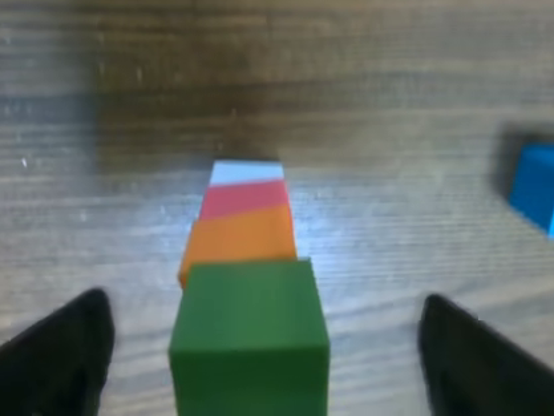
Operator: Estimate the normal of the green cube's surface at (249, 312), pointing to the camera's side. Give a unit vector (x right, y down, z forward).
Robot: [-0.03, -0.89, -0.45]
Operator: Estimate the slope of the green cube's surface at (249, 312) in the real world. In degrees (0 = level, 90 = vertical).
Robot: 86°
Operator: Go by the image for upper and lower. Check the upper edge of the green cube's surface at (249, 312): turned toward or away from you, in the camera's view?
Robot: away from me
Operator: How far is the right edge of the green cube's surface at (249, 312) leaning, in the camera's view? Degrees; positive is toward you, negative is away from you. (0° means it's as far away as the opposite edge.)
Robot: 5
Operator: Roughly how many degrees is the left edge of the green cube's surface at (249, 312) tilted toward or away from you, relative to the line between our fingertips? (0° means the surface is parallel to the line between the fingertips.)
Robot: 4° away from me
